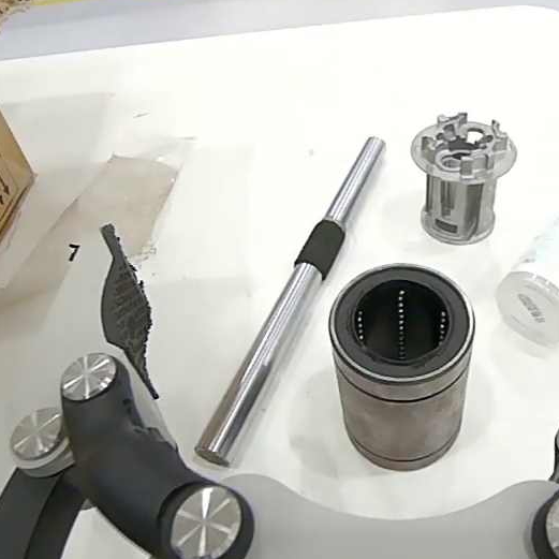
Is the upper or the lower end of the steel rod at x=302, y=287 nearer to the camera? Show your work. Ends: upper x=379, y=139; lower x=210, y=463
Axis, lower to upper (right, down, forward): x=0.41, y=-0.75, z=0.52
Result: Lower.
